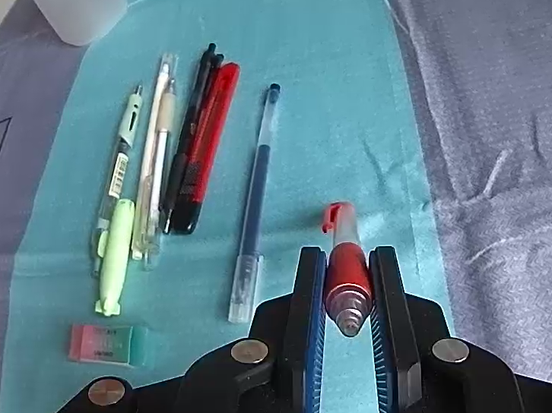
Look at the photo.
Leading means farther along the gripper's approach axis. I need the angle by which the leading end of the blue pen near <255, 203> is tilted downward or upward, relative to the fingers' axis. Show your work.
Ends: upper <274, 83>; lower <240, 324>
Axis, lower to upper (right, down, forward): (0.10, -0.86, 0.49)
Fingers: (0.14, -0.39, 0.91)
Result: 37° upward
